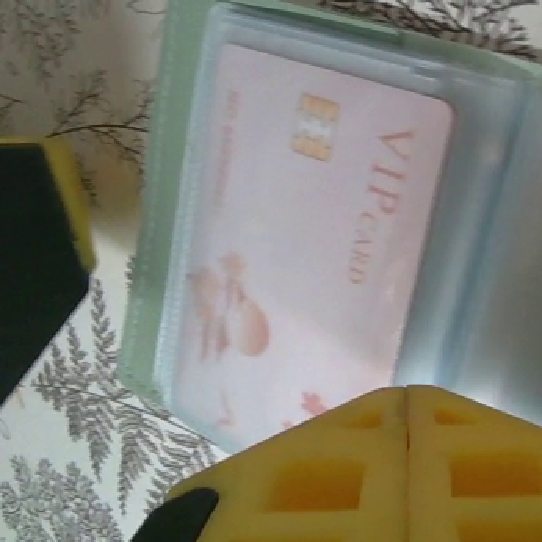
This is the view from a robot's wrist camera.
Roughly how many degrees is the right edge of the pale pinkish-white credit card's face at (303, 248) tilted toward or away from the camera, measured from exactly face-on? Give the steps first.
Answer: Normal (right, down, forward): [-0.67, 0.19, -0.72]
Result: 40° toward the camera
